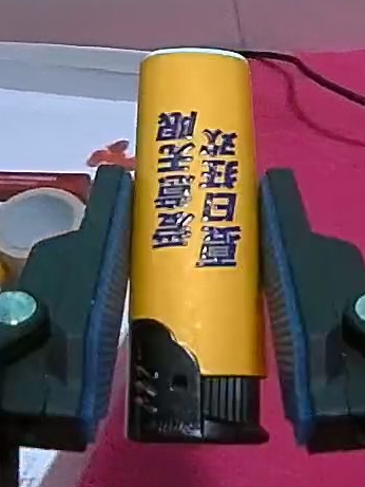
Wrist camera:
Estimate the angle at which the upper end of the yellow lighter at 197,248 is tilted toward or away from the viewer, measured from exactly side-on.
away from the viewer by 19°

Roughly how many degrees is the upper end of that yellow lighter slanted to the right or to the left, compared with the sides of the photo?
0°

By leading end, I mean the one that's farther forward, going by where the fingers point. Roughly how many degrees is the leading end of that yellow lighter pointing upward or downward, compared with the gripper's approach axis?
upward by 37°

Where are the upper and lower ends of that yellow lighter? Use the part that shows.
196,49 and 197,444

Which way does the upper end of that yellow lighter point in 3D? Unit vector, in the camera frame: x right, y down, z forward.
(0.01, -0.95, 0.31)

